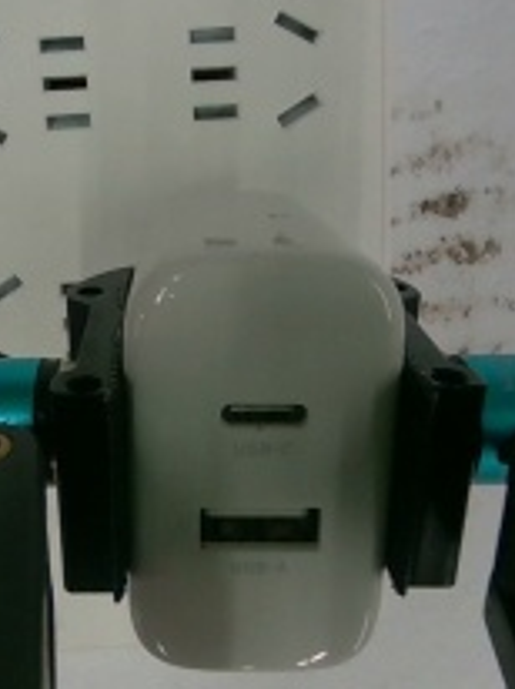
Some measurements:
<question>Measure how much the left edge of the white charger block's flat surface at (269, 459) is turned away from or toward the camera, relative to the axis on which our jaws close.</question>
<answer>0°</answer>
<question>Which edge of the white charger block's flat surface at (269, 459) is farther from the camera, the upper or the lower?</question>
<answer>the lower edge</answer>
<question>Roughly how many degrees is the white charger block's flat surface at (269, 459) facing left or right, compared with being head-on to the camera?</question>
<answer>right by 9°</answer>
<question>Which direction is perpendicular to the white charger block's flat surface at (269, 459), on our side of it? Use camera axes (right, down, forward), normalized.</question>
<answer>x=0.13, y=0.29, z=-0.95</answer>
